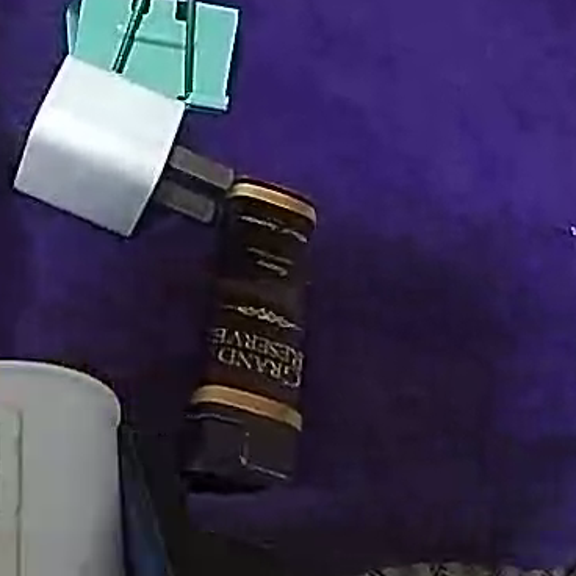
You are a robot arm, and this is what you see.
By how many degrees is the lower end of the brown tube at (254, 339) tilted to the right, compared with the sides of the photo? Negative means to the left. -7
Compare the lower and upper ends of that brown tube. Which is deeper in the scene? the upper end
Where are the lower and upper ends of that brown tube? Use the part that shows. (233, 497) and (271, 181)
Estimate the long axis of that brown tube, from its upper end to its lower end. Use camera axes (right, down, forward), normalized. [-0.07, 0.79, -0.61]
